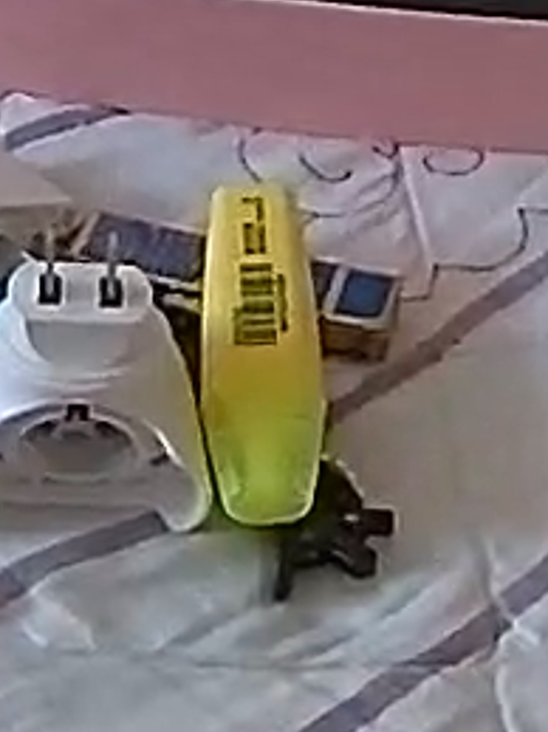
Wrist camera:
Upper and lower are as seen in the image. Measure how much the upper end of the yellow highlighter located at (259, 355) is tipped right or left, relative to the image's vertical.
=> Left by 4 degrees
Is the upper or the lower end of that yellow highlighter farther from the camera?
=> Upper
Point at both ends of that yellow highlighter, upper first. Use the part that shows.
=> (247, 181) and (272, 527)
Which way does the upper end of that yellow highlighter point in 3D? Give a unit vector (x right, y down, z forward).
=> (-0.06, -0.75, 0.66)
